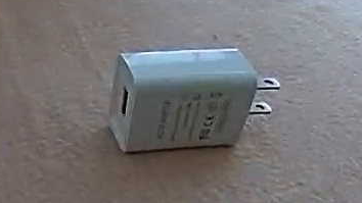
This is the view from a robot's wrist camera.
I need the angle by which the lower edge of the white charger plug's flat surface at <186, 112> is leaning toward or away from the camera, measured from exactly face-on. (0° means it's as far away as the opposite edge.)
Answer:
Away by 39°
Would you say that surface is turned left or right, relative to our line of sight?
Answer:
Right
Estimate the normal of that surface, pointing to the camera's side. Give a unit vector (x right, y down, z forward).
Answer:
x=0.32, y=0.58, z=-0.75
